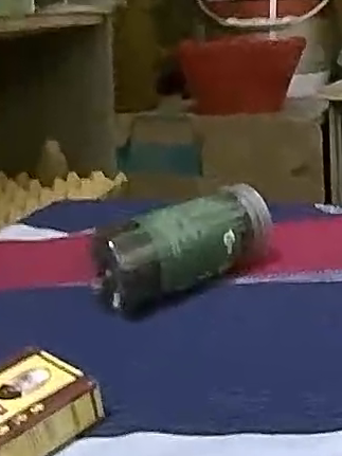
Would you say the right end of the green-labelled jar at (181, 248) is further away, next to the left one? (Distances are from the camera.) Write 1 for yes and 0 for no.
1

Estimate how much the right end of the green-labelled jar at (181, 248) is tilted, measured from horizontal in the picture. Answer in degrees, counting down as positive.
-23

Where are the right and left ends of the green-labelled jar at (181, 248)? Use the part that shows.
(270, 212) and (95, 286)

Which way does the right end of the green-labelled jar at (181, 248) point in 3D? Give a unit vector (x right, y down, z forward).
[0.81, -0.30, 0.50]

